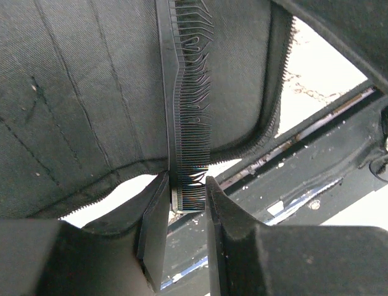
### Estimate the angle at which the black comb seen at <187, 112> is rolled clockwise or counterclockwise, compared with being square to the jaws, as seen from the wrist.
0°.

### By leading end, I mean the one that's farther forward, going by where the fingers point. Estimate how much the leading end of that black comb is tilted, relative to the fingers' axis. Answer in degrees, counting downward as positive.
-64

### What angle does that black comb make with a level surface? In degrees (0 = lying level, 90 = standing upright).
9°.

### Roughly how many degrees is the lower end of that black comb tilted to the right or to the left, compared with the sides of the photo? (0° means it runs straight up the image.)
1° right.

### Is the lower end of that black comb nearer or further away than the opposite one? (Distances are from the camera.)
Further away.

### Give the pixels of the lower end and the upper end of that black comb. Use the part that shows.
<188, 212> and <186, 0>

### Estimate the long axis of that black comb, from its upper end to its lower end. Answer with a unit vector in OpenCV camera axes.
x=0.00, y=0.92, z=0.39

